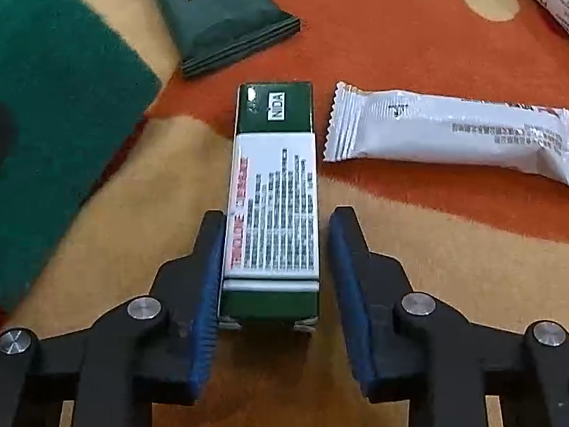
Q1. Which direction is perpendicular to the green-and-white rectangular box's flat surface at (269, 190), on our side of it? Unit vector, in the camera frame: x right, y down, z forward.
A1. x=-0.08, y=-0.44, z=-0.89

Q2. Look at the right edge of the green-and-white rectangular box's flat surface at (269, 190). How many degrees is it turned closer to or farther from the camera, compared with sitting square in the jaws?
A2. closer by 7 degrees

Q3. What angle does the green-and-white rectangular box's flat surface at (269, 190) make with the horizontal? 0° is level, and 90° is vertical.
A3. 1 degree

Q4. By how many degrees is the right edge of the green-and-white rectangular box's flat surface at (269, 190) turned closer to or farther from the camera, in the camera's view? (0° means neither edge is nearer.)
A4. closer by 7 degrees

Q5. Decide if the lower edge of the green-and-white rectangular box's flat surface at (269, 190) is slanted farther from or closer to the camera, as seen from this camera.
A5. closer

